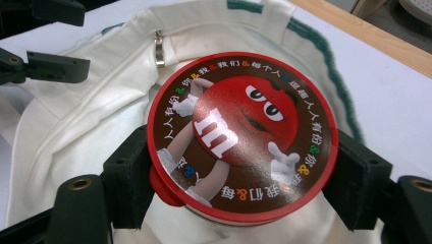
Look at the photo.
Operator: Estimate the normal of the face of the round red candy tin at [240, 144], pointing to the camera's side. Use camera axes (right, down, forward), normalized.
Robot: x=0.02, y=-0.45, z=-0.89
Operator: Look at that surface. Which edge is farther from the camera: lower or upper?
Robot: upper
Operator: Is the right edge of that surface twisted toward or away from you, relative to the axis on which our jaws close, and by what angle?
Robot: 0°
